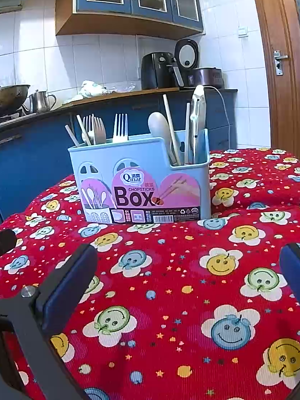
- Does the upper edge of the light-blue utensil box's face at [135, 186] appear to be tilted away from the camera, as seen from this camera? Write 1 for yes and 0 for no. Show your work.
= Normal (right, down, forward): (-0.24, 0.40, -0.88)
Result: 0
